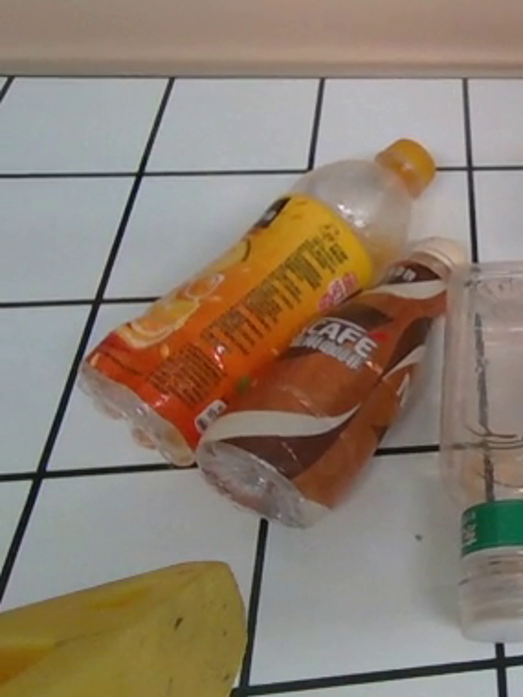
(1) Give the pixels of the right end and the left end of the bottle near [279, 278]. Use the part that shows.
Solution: [424, 150] and [116, 423]
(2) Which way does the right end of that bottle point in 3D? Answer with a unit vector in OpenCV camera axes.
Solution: x=0.65, y=-0.67, z=0.36
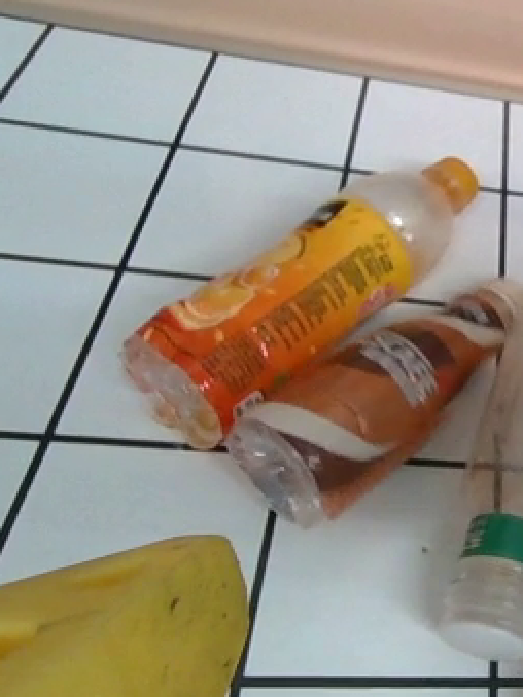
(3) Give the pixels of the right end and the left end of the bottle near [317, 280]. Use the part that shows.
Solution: [468, 166] and [148, 408]
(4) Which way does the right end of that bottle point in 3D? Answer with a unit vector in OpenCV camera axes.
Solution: x=0.69, y=-0.59, z=0.42
